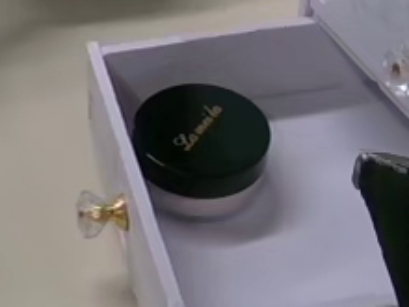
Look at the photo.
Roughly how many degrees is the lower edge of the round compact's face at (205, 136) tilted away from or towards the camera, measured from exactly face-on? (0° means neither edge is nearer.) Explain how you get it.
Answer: Normal (right, down, forward): [0.11, -0.65, -0.75]
Result: 42 deg towards the camera
